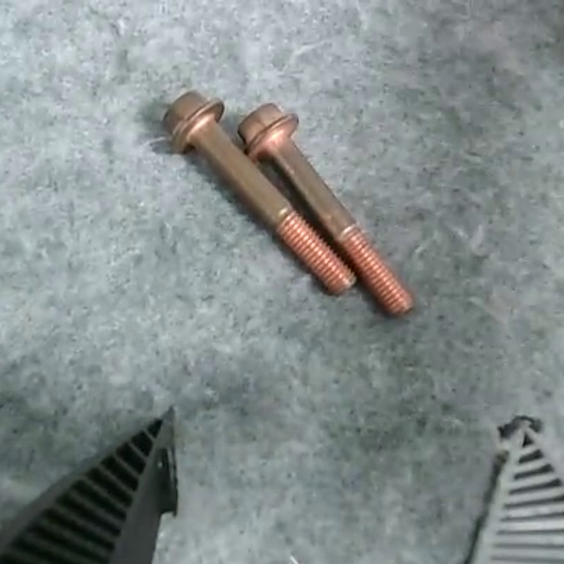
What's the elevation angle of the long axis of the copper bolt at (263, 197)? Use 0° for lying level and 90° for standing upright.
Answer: 5°.
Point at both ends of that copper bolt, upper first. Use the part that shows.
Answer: (174, 101) and (348, 288)
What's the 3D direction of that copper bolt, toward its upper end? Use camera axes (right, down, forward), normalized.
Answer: (-0.68, -0.73, 0.04)
